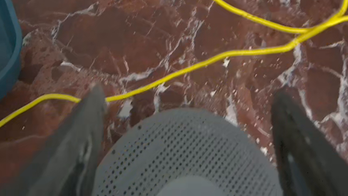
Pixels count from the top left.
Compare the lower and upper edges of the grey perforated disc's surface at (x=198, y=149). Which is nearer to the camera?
Lower.
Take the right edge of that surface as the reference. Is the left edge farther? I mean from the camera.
No.
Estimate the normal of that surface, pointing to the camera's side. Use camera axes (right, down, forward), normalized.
(0.19, -0.33, -0.92)
